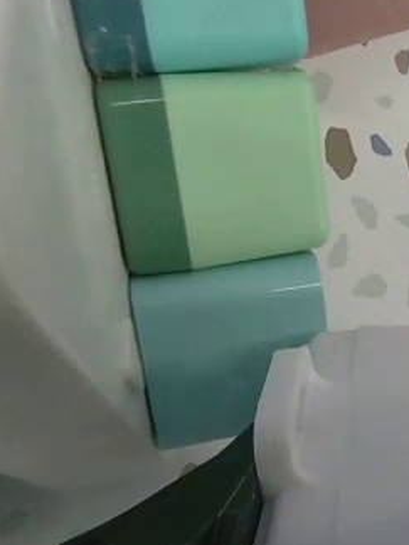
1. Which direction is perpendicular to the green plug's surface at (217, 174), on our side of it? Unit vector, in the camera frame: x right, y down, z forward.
x=-0.01, y=0.26, z=-0.97
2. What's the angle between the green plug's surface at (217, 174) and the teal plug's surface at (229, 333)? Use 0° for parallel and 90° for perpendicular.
7°
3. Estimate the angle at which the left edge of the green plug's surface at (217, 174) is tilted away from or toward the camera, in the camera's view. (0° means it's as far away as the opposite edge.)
0°
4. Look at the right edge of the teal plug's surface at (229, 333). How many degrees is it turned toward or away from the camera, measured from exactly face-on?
away by 3°
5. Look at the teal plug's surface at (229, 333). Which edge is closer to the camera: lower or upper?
upper
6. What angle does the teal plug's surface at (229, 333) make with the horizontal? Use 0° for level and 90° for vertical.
27°
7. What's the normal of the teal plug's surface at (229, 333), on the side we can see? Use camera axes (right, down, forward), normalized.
x=0.01, y=0.14, z=-0.99
